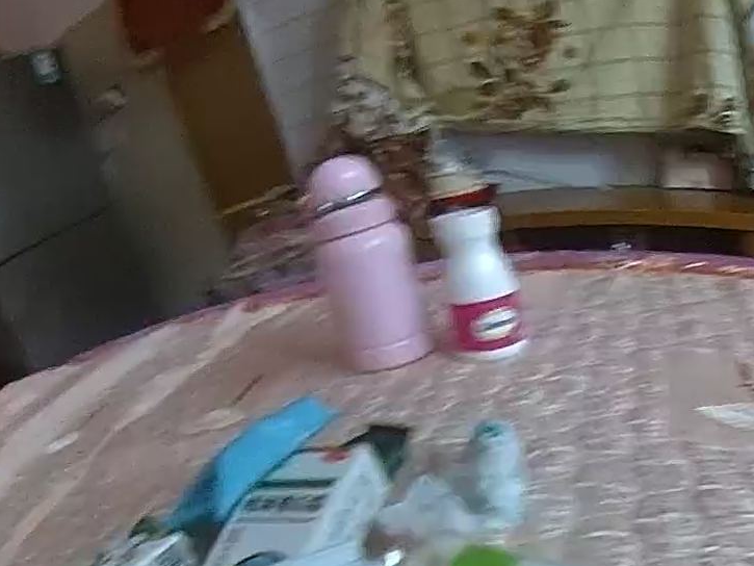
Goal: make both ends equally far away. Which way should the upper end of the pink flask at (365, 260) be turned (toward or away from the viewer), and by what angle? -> Turn it away from the viewer by 5°.
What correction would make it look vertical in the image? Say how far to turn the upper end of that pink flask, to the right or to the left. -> Turn it right by 14°.
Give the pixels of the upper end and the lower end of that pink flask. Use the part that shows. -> (340, 156) and (391, 367)
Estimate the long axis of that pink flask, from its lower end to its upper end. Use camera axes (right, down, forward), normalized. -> x=-0.23, y=-0.97, z=-0.12
